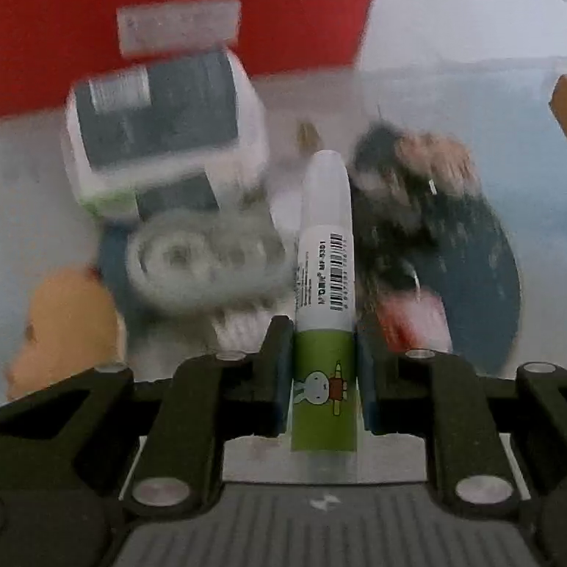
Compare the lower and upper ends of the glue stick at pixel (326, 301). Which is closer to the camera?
lower

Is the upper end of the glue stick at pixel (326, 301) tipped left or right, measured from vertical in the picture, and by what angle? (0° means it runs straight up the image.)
right by 1 degree

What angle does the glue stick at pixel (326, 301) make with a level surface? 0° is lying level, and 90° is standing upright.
2 degrees

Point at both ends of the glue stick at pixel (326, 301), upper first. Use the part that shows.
(329, 150) and (322, 451)

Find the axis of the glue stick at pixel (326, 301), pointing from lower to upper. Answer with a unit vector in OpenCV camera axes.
x=0.06, y=-0.84, z=0.54

